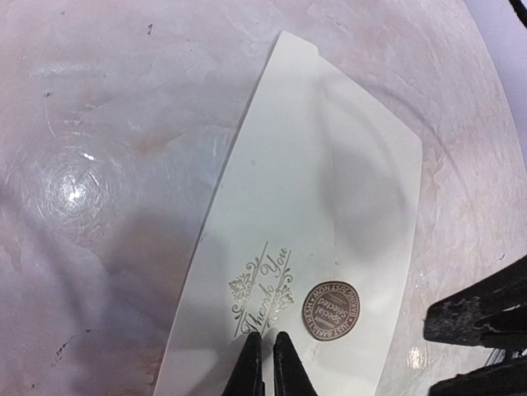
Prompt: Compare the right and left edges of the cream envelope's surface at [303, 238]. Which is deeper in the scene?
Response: The right edge

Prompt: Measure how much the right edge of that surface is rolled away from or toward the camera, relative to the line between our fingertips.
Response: 28° away from the camera

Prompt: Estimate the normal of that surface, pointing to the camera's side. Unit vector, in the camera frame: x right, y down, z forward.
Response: [0.47, -0.13, -0.88]

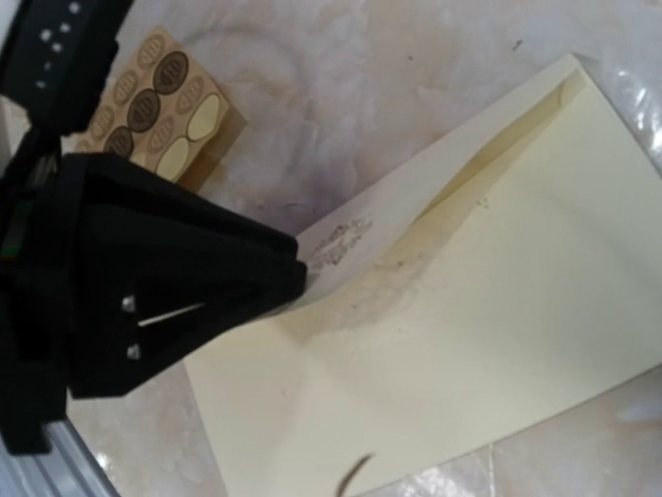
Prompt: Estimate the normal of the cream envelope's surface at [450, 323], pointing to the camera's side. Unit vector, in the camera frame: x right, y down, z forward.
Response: [-0.51, -0.14, -0.85]

